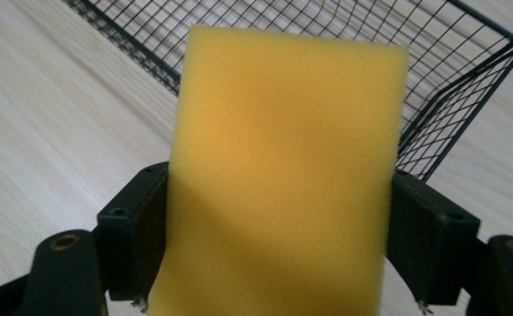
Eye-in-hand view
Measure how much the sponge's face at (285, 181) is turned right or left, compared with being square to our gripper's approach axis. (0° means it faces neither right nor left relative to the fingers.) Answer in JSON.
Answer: {"direction": "left", "degrees": 4}
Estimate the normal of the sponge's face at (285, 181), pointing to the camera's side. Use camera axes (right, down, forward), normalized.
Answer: x=-0.01, y=0.02, z=-1.00
